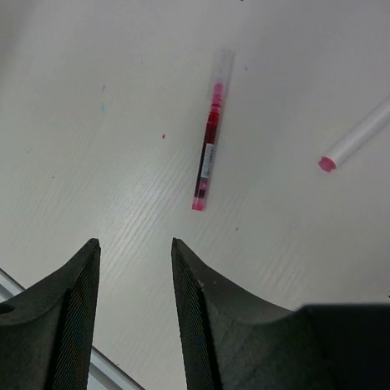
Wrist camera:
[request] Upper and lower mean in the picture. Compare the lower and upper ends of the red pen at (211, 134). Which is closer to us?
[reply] lower
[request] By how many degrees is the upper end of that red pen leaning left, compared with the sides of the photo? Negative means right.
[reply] -10
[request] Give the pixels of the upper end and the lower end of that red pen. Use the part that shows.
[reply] (226, 49) and (197, 210)
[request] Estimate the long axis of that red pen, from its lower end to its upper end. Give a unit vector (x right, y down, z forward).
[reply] x=0.18, y=-0.98, z=0.07
